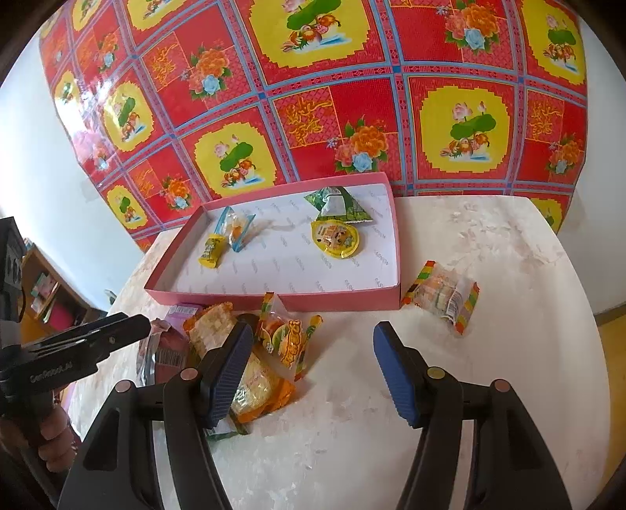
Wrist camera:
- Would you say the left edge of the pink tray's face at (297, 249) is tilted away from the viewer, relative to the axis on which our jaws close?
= yes
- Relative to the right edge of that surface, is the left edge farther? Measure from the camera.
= yes
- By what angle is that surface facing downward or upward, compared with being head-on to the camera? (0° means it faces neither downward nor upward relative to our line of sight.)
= upward by 47 degrees
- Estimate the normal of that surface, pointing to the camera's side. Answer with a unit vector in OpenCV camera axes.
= [-0.26, -0.68, -0.69]
